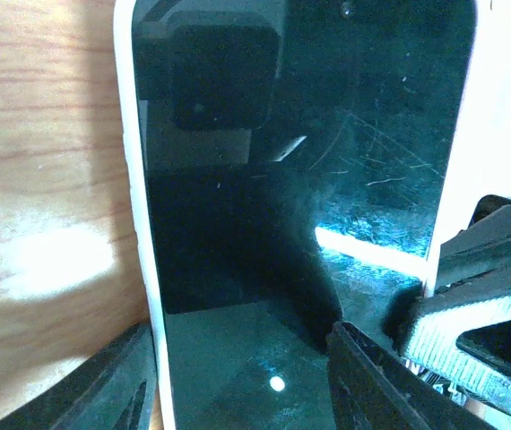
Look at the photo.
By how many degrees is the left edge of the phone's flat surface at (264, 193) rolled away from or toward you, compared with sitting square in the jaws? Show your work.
Normal (right, down, forward): [0.31, 0.31, -0.90]
Line between the fingertips: [1.00, -0.01, 0.04]
Result: toward me by 16°
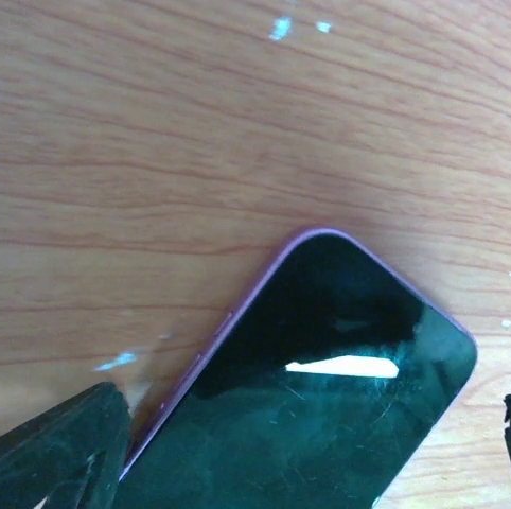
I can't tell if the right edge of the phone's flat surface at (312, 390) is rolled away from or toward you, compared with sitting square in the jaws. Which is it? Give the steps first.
Normal (right, down, forward): [0.22, 0.22, -0.95]
Line between the fingertips: [0.99, -0.01, -0.15]
Result: away from me
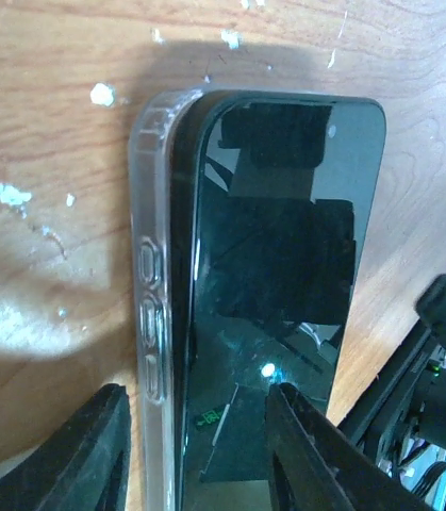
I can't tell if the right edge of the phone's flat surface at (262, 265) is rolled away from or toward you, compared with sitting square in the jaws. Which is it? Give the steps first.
Normal (right, down, forward): [0.67, 0.28, -0.69]
Line between the fingertips: [1.00, -0.01, 0.06]
Result: away from me
